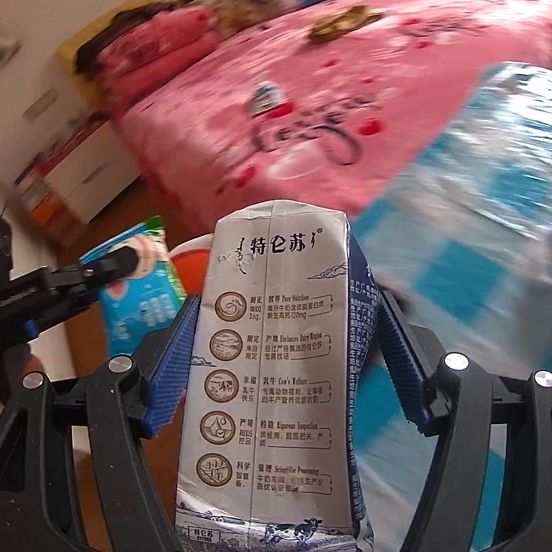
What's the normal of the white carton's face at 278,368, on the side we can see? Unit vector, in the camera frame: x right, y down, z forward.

x=-0.24, y=-0.49, z=-0.84

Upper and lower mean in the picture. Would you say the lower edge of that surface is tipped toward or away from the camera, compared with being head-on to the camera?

toward the camera

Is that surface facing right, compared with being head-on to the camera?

no

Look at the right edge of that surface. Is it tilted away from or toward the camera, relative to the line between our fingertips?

toward the camera

